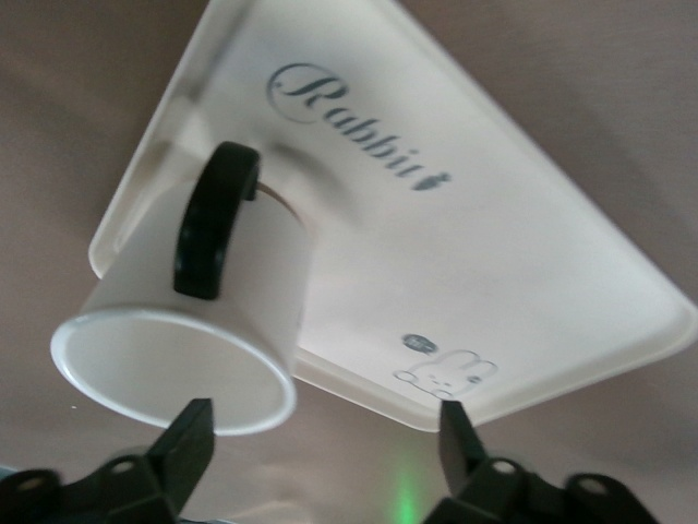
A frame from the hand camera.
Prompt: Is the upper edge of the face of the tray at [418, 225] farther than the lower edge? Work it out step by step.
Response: Normal (right, down, forward): [-0.07, 0.71, -0.70]
Result: no

